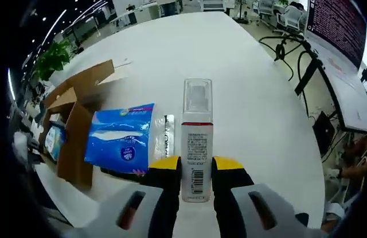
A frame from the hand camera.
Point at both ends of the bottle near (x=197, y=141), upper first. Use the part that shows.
(x=198, y=78) and (x=195, y=202)
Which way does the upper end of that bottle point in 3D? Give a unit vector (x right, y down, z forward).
(0.03, -1.00, 0.05)
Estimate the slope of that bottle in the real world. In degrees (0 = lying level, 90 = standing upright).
25 degrees.
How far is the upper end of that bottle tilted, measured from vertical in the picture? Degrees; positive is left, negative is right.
-1
